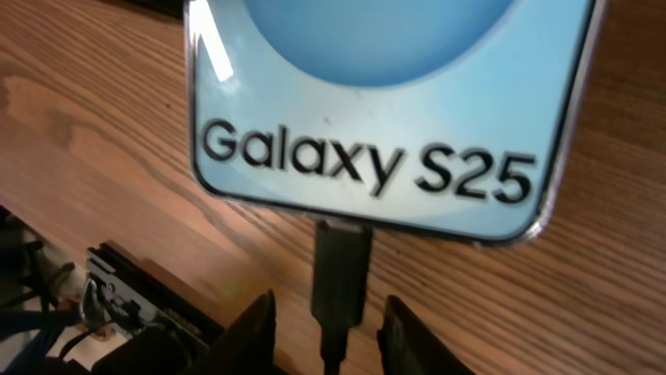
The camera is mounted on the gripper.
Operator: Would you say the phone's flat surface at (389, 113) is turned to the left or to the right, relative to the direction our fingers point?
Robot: Left.
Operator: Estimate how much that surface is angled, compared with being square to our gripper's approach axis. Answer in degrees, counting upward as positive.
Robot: 13
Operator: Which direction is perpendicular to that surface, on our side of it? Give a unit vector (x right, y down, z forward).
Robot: x=-0.24, y=0.20, z=-0.95
